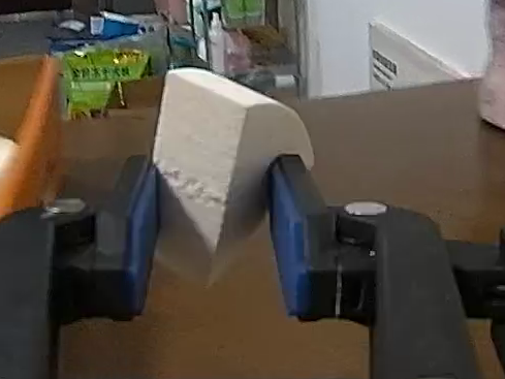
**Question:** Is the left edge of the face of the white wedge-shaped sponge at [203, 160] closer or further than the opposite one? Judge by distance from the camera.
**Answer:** further

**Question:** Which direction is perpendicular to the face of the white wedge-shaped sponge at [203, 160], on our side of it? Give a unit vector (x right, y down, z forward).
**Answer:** x=-0.57, y=0.01, z=-0.82

